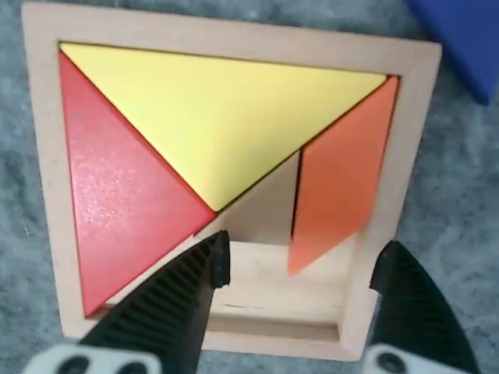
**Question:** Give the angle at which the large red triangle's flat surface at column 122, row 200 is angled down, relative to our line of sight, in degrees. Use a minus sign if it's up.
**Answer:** 24

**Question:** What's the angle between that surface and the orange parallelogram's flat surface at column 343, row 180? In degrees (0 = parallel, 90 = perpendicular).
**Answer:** 0°

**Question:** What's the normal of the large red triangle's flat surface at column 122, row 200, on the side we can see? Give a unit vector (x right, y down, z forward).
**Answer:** [-0.03, 0.35, -0.93]

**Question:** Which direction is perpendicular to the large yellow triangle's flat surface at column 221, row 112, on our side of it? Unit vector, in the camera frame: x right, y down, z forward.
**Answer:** [-0.02, 0.36, -0.93]

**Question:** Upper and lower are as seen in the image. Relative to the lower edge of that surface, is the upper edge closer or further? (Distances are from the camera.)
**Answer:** closer

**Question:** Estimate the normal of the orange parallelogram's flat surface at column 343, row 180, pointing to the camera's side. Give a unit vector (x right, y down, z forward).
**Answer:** [-0.02, 0.36, -0.93]

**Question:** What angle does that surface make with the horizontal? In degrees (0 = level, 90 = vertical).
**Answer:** 0°

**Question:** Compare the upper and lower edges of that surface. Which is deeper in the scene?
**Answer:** lower

